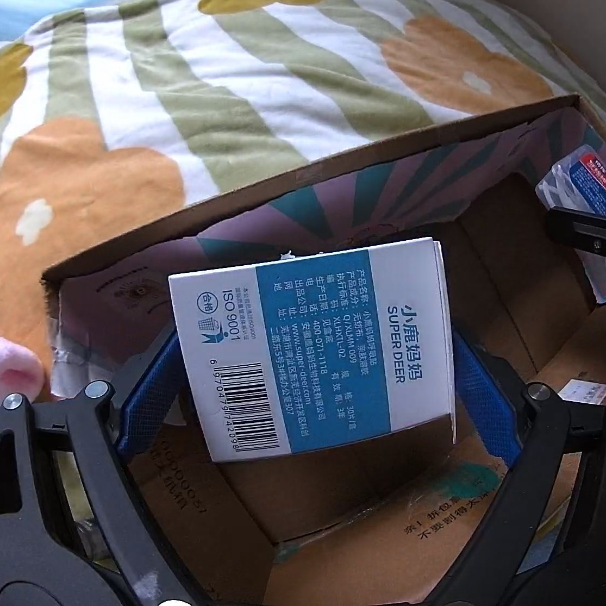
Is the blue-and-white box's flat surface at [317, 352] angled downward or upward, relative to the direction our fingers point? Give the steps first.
Normal (right, down, forward): (0.06, 0.03, -1.00)
Fingers: (0.04, -0.46, 0.89)
Result: up
